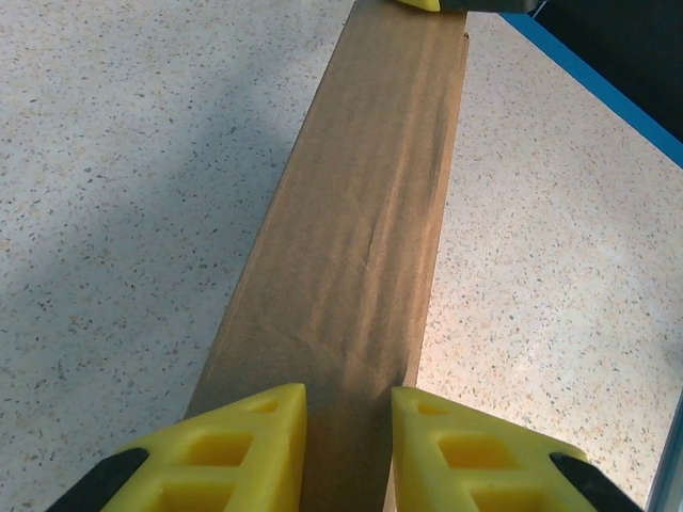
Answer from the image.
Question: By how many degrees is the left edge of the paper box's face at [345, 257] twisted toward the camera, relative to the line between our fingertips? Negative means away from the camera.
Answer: 2

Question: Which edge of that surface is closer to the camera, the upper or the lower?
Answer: The lower edge.

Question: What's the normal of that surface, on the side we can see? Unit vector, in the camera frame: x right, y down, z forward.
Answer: [0.02, -0.49, -0.87]

